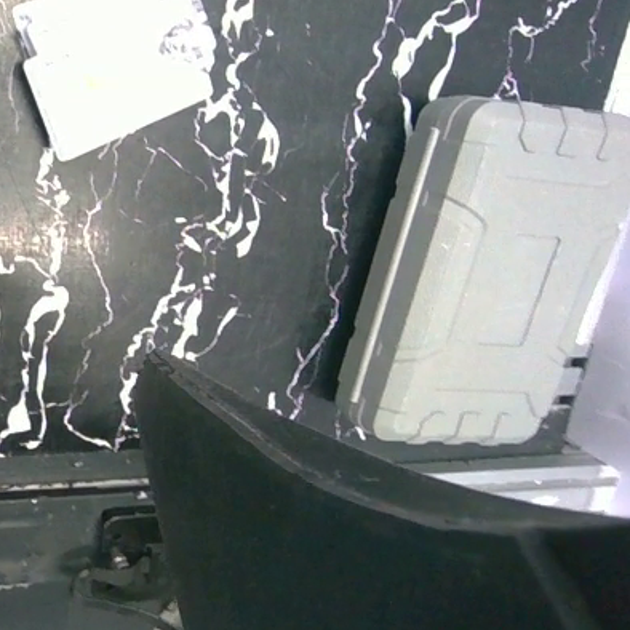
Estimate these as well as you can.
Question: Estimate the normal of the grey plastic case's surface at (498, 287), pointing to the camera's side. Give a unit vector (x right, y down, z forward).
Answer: (0.56, 0.34, -0.76)

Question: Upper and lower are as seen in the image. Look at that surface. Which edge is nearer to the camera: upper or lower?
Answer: upper

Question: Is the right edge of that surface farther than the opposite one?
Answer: yes

